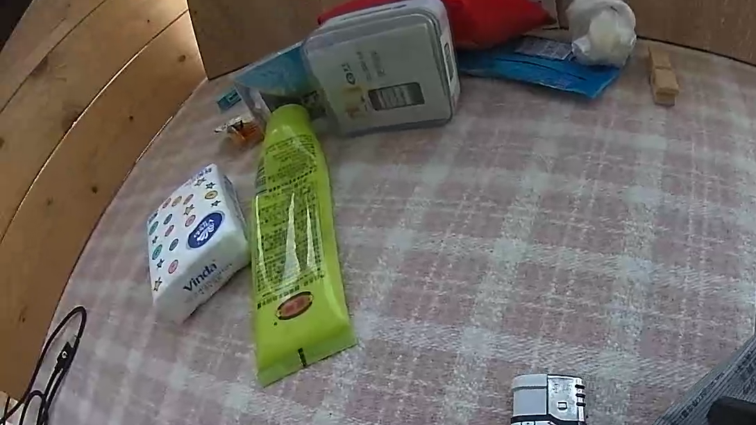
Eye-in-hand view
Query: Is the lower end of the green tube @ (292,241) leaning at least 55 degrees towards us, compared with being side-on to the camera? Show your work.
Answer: Ends: lower (306,378); upper (295,105)
Axis, upper to lower (right, down, forward): (0.15, 0.76, -0.63)
Result: no
